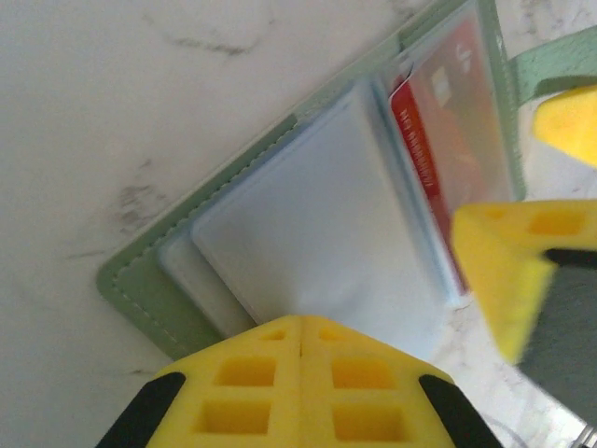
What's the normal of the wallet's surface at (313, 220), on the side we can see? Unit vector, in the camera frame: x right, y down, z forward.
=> [0.54, 0.13, -0.83]
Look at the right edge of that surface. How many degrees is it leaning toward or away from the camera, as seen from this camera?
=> 35 degrees away
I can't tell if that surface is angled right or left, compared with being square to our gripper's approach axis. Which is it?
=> Right
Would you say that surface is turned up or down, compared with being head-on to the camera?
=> Down
